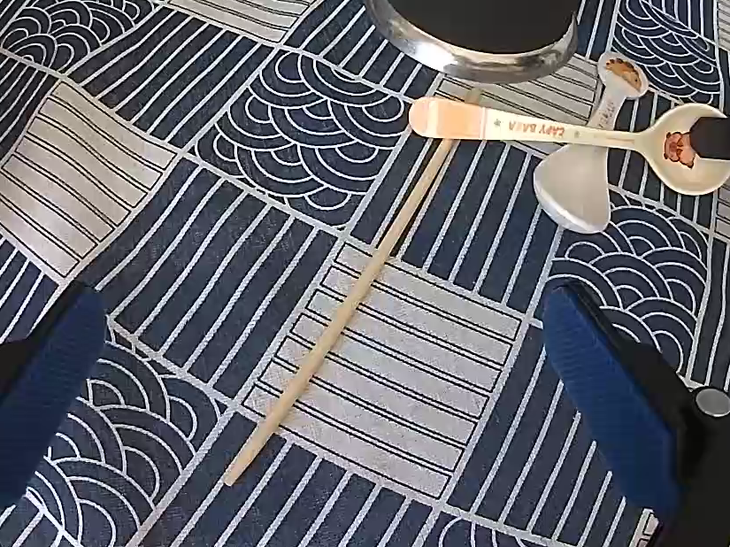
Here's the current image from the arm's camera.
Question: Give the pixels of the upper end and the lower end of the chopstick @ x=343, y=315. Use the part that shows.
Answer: x=450, y=137 and x=226, y=485

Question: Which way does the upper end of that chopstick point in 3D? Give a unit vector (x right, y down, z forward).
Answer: x=0.49, y=-0.79, z=0.37

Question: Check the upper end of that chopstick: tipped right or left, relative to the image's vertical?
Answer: right

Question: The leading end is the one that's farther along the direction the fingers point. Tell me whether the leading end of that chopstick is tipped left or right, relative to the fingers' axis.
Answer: right

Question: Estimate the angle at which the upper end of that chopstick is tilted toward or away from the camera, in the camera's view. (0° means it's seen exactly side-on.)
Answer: away by 20 degrees

